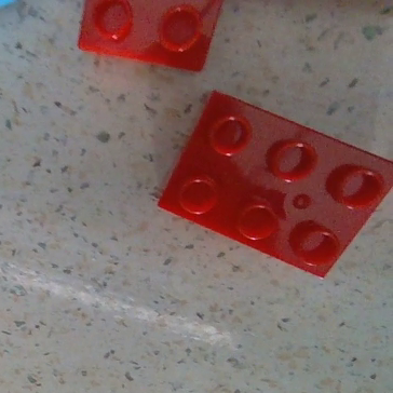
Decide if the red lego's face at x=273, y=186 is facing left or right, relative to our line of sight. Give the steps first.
Normal (right, down, forward): x=0.11, y=0.16, z=-0.98
Result: right
